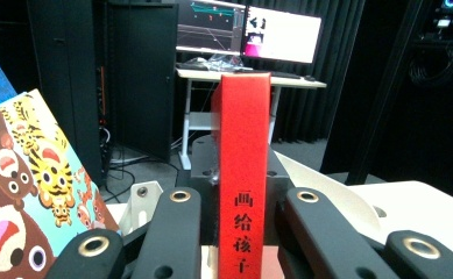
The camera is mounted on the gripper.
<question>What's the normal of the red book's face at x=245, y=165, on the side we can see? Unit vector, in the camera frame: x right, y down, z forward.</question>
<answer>x=0.07, y=0.12, z=-0.99</answer>
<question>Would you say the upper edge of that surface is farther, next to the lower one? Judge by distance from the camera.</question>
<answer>No</answer>
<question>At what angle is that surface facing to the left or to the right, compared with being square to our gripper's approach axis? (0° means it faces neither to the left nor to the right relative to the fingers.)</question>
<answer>0°</answer>
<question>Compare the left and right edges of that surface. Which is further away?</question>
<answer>Right</answer>
